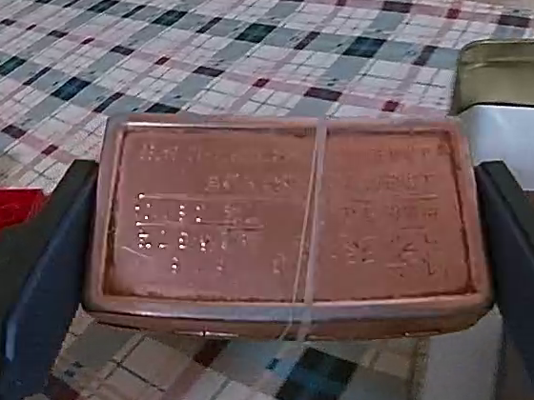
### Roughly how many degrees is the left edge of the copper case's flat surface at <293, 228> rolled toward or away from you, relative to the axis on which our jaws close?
0°

